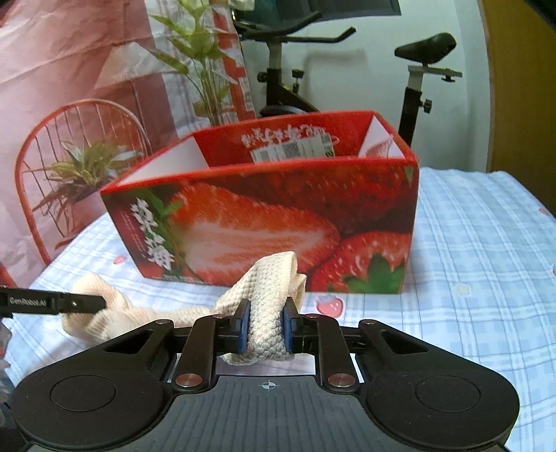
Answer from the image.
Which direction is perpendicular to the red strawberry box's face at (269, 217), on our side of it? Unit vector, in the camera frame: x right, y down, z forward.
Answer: [-0.23, 0.55, -0.80]
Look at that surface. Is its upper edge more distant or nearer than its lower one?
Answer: Nearer
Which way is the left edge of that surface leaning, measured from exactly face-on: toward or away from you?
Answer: Away from me
